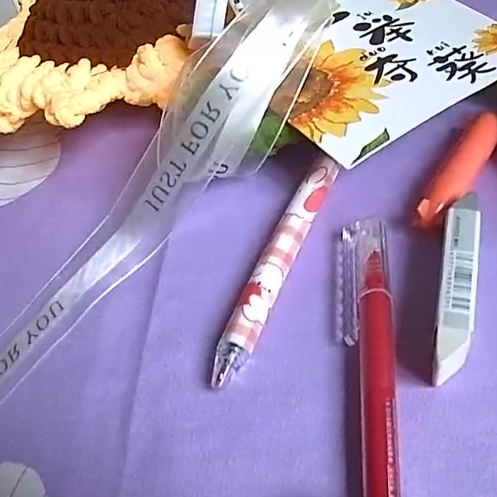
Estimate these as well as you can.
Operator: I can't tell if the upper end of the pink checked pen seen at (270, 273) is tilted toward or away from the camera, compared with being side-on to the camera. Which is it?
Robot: away from the camera
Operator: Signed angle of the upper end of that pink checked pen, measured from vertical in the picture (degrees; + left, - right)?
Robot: -26
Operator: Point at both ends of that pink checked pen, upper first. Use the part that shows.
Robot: (329, 159) and (217, 390)
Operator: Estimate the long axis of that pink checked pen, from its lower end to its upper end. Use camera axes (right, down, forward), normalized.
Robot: (0.40, -0.77, 0.50)
